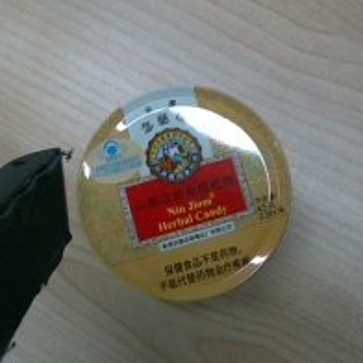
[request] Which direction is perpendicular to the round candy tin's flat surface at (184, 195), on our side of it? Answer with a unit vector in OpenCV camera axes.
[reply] [-0.02, -0.06, -1.00]
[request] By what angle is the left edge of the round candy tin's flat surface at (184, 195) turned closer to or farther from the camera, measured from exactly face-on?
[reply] 1° farther.
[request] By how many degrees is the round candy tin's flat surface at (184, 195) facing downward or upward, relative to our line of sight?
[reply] 1° up.
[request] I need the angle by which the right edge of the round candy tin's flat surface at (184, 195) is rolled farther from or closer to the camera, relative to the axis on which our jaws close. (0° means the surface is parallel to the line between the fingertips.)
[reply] 1° farther.
